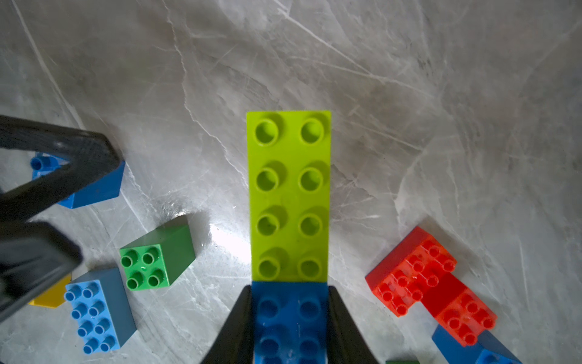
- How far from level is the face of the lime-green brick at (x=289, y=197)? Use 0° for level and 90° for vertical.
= 2°
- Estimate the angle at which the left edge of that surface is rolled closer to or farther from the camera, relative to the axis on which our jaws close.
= 0°
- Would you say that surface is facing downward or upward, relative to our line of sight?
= down
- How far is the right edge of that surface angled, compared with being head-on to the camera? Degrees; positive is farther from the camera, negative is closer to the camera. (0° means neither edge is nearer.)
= 0
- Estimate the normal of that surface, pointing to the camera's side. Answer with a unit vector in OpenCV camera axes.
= [0.00, 0.13, -0.99]
